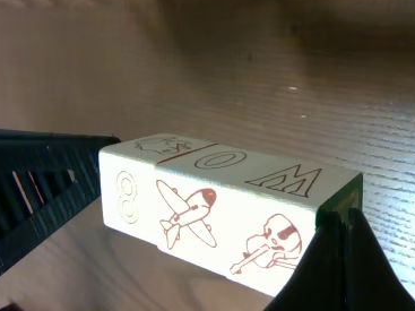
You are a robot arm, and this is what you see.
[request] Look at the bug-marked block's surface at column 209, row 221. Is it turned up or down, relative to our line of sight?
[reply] down
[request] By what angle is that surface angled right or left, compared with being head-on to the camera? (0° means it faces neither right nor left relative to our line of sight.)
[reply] left by 47 degrees
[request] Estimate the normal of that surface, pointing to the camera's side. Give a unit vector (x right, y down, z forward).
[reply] [-0.70, 0.23, -0.67]
